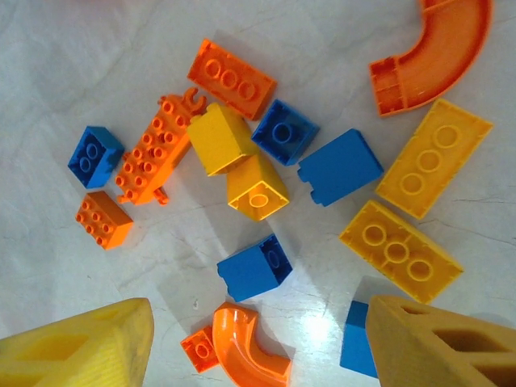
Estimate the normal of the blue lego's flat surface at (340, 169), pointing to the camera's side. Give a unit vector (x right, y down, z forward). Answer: (-0.39, 0.15, -0.91)
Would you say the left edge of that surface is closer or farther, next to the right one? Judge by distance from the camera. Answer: Farther.
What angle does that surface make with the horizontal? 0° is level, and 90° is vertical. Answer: 1 degree.
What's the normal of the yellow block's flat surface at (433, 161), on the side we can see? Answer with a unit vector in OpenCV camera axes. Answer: (-0.42, 0.12, -0.90)
